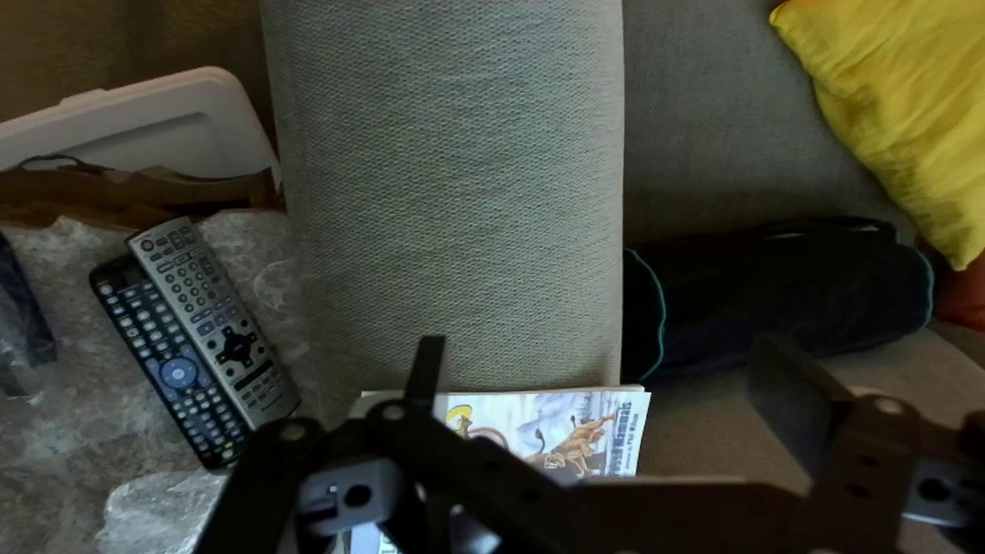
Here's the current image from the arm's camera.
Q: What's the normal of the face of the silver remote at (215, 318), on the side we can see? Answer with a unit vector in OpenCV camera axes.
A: [0.77, -0.11, -0.63]
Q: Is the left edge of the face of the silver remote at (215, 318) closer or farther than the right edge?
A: closer
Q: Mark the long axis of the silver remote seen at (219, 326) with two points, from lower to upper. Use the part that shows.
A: (279, 421) and (156, 225)
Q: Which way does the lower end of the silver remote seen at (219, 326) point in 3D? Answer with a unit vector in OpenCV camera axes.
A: [0.37, 0.87, 0.31]
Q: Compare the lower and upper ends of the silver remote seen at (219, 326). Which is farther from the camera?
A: the lower end
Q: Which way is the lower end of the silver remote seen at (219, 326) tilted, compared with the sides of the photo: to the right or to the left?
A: to the right
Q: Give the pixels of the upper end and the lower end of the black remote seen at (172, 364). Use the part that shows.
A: (107, 262) and (233, 460)
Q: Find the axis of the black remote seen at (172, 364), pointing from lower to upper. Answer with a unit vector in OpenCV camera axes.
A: [-0.35, -0.88, -0.31]
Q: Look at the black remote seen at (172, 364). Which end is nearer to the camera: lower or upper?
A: the upper end
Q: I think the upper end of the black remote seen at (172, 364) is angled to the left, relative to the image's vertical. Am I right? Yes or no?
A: yes
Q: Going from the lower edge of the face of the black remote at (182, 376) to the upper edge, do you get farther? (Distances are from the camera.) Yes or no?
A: no
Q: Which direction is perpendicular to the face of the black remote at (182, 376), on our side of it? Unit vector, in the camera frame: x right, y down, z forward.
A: [0.19, 0.25, -0.95]
